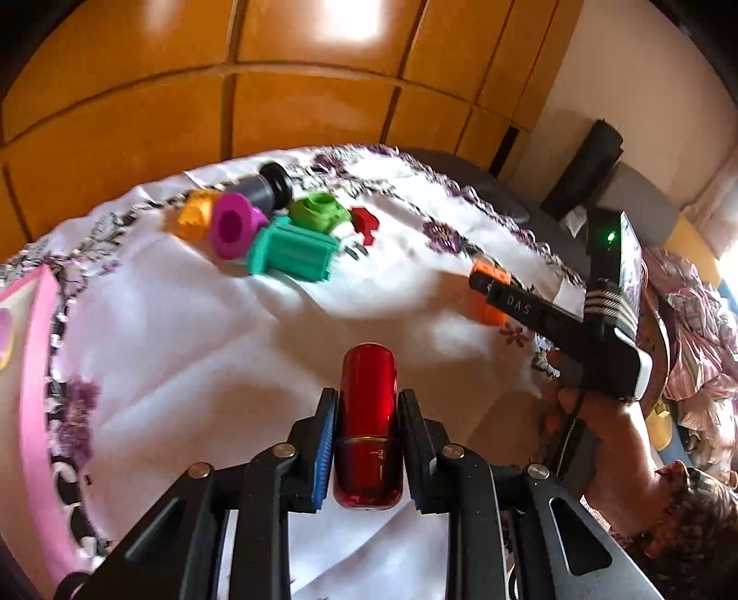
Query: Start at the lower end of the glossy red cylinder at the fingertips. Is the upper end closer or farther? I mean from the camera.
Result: farther
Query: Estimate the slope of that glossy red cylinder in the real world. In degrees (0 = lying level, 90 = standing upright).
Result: 4°
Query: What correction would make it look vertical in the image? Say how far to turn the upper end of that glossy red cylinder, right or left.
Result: turn it 1° right
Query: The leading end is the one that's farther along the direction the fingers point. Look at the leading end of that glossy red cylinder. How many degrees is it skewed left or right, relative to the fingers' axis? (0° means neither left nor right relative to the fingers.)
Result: 0°
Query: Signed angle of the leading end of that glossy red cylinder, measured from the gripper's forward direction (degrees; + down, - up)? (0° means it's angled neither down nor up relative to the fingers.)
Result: -30
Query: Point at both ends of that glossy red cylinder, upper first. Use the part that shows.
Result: (367, 343) and (370, 509)
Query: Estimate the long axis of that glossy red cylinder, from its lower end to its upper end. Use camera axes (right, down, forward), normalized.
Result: x=-0.02, y=-0.66, z=0.75
